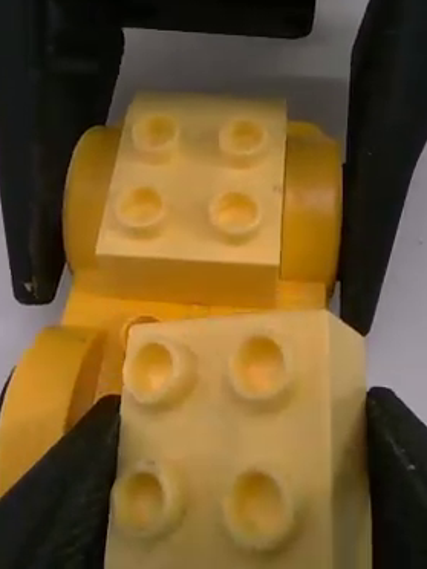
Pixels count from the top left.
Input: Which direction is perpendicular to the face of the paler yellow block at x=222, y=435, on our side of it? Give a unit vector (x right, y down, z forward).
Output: (-0.21, -0.27, -0.94)
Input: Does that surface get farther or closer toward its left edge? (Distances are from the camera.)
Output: farther
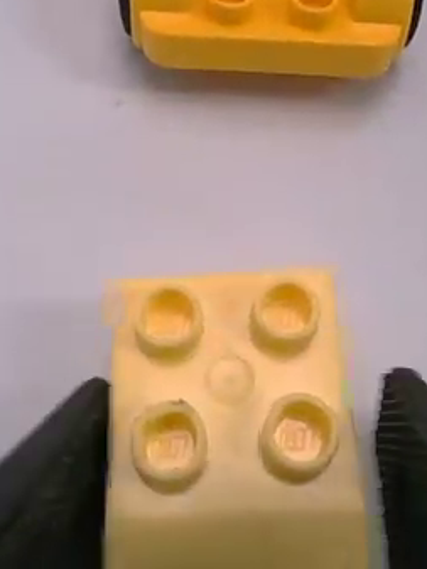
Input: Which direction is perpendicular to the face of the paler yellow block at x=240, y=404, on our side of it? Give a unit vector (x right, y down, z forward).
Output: (-0.01, -0.38, -0.93)
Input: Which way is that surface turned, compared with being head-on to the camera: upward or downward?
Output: up
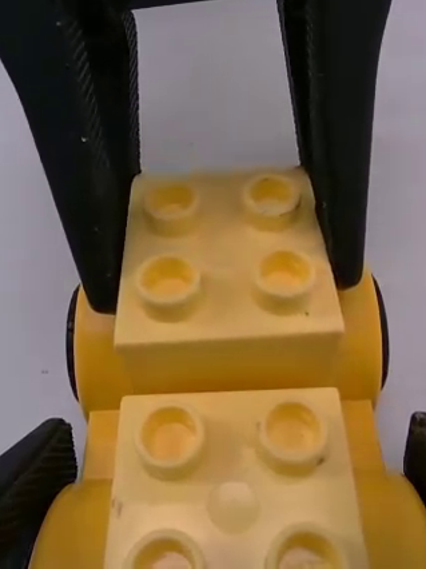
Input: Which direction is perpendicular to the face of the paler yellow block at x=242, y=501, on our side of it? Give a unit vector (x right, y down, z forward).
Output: (-0.10, -0.64, -0.76)
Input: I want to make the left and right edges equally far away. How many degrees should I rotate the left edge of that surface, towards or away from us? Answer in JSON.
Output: {"turn": "towards", "degrees": 3}
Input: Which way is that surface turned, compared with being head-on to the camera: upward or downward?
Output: up
